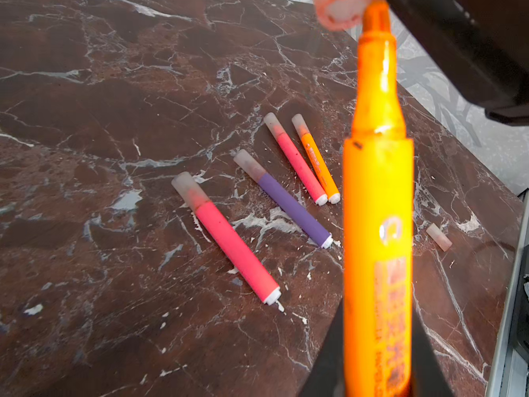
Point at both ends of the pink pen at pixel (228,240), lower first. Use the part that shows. (276,301) and (177,175)
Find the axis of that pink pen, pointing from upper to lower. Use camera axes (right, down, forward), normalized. (0.61, 0.72, -0.33)
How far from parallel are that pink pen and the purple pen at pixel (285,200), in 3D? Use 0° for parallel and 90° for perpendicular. 4°.
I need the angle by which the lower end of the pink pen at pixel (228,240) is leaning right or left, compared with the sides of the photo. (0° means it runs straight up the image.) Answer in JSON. {"direction": "right", "degrees": 38}
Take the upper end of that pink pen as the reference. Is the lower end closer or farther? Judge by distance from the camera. Closer.
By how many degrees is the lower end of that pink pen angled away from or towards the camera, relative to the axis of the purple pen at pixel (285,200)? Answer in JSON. {"direction": "none", "degrees": 0}
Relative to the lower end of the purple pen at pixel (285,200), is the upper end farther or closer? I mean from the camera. Farther.
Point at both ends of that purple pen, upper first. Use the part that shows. (237,152) and (330,245)
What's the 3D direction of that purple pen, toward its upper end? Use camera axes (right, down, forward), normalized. (-0.66, -0.68, 0.31)
